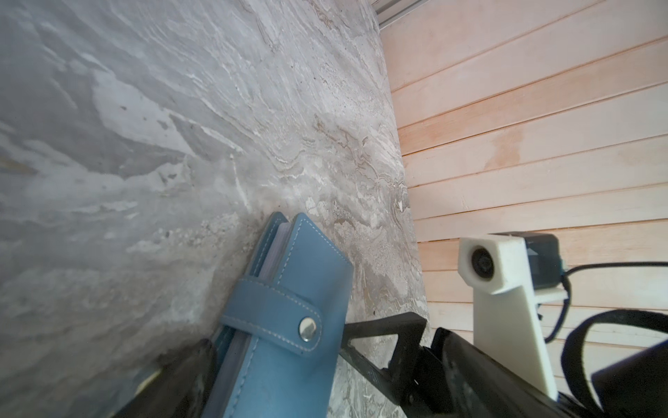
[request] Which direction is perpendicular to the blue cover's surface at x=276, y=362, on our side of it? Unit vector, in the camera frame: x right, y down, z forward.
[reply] [0.81, -0.17, -0.56]
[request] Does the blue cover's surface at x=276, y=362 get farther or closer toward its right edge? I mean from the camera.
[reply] Farther
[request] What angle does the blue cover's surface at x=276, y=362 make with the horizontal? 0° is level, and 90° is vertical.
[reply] 4°
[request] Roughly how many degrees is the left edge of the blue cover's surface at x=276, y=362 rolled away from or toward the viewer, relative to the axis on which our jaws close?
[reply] Toward by 52°
